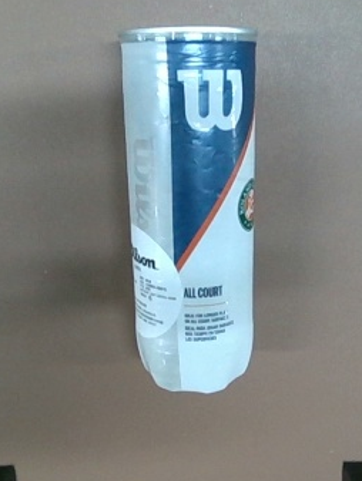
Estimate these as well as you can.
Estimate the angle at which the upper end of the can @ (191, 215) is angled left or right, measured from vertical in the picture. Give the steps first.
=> Ends: upper (188, 27); lower (195, 392)
Result: Left by 1°
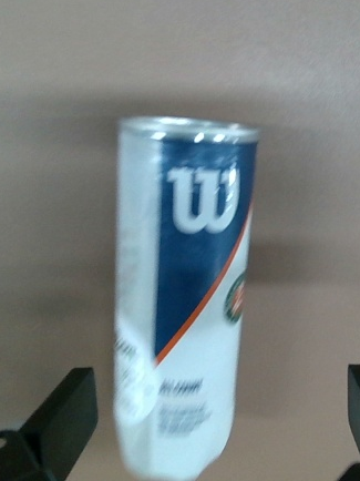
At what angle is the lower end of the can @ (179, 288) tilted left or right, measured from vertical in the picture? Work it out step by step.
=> Ends: lower (172, 480); upper (185, 118)
Result: Left by 2°
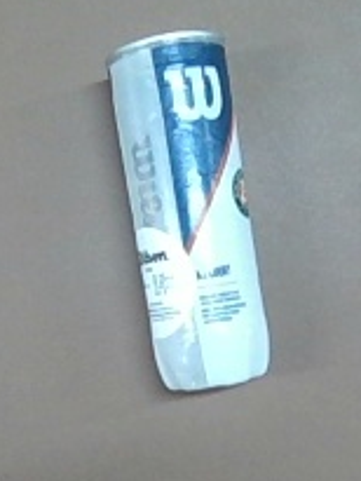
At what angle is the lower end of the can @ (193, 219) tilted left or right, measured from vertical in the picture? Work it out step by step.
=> Ends: lower (223, 386); upper (160, 35)
Result: Right by 10°
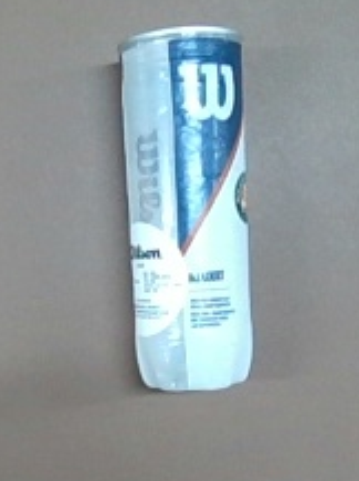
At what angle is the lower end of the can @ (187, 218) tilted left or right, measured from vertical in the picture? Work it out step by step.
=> Ends: lower (197, 390); upper (177, 27)
Result: Right by 3°
